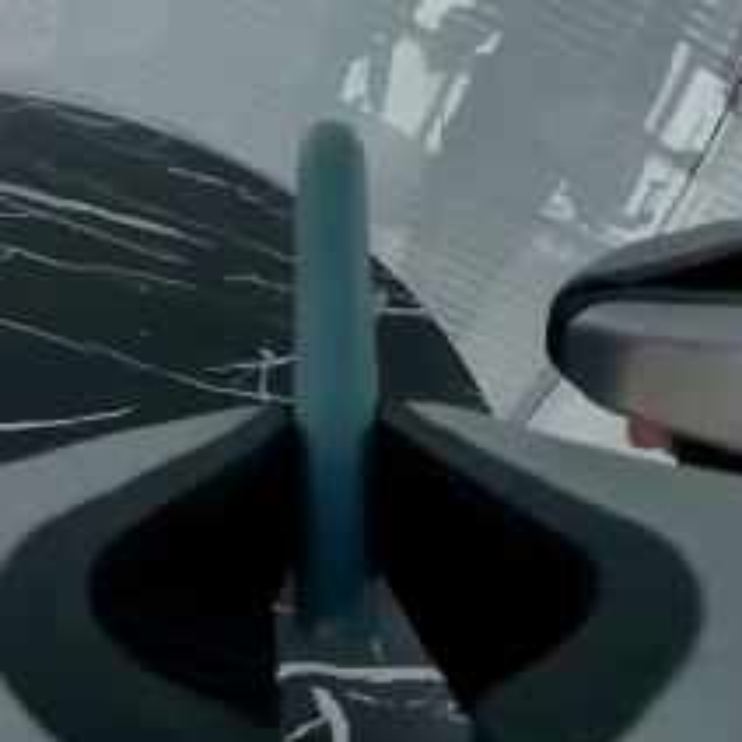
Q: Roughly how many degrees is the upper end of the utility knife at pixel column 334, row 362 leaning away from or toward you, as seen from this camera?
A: 9° away from me
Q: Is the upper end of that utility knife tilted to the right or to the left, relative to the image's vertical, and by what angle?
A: 1° to the left
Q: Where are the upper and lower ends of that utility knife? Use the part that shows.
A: column 331, row 120 and column 338, row 628
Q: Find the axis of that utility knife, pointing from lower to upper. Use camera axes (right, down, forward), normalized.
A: x=-0.03, y=-0.99, z=0.10
